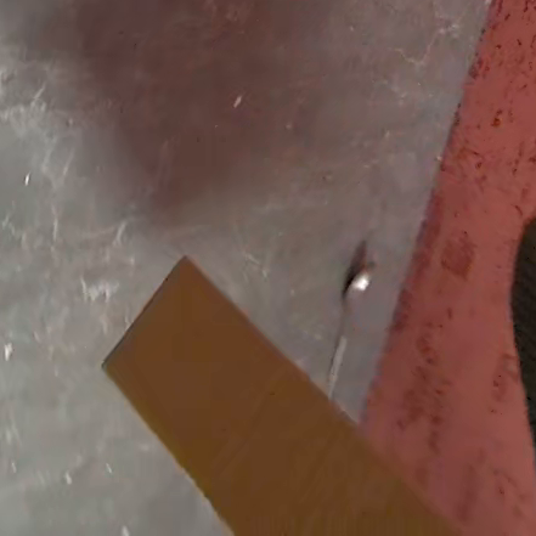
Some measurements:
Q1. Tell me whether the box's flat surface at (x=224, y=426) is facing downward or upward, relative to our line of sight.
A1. upward

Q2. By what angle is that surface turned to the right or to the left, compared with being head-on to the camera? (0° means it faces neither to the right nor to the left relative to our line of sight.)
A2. to the left by 13 degrees

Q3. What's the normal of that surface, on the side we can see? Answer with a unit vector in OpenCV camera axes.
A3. x=-0.18, y=-0.28, z=-0.94

